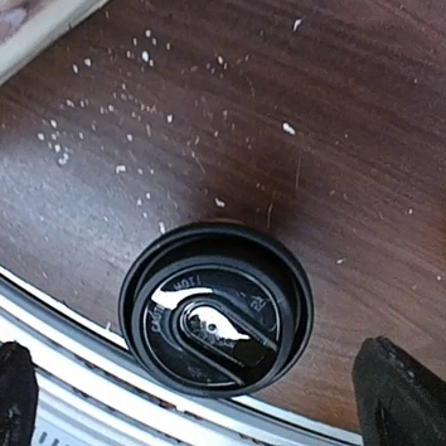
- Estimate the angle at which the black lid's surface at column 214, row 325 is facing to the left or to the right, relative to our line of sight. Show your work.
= Normal (right, down, forward): [-0.08, 0.17, -0.98]
Result: 6° left
